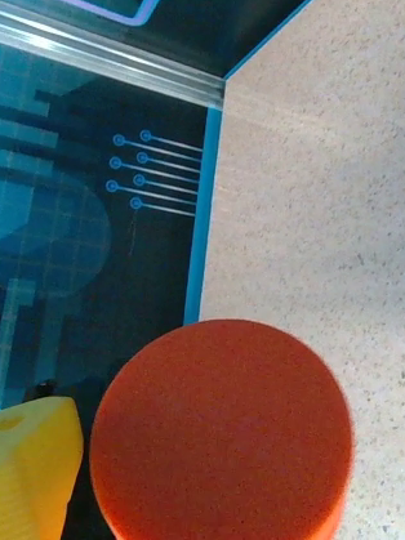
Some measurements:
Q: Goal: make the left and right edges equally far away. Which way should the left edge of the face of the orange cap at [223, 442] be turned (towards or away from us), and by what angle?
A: Turn it 8° towards us
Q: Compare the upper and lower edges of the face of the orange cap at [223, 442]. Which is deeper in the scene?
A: The upper edge
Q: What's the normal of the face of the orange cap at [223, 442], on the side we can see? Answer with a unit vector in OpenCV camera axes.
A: (-0.16, -0.54, -0.83)
